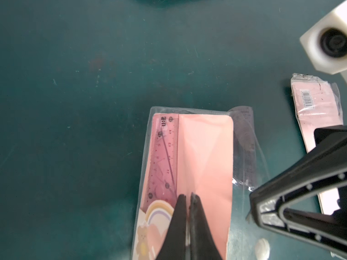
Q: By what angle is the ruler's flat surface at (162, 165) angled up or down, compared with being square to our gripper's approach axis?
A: up by 43°
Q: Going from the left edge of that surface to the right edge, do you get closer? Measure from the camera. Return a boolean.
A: true
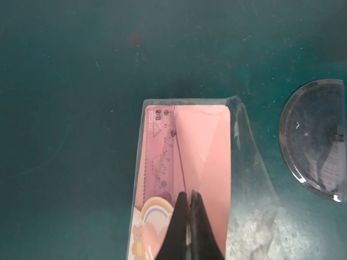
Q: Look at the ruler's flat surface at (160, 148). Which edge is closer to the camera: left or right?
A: the right edge
